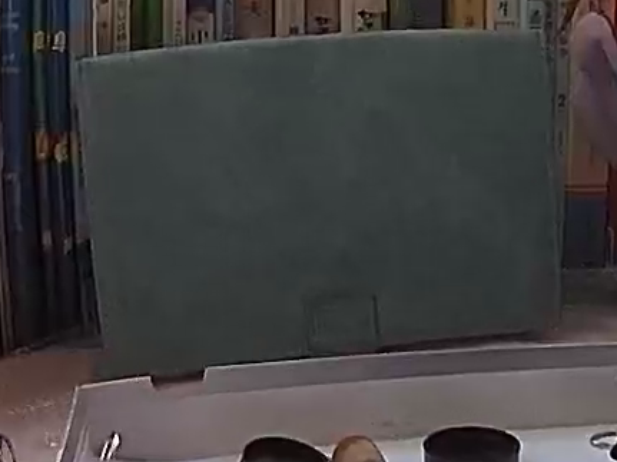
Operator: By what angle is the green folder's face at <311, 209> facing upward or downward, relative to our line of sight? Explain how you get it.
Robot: Normal (right, down, forward): (0.17, -0.02, -0.99)
Result: 2 degrees up
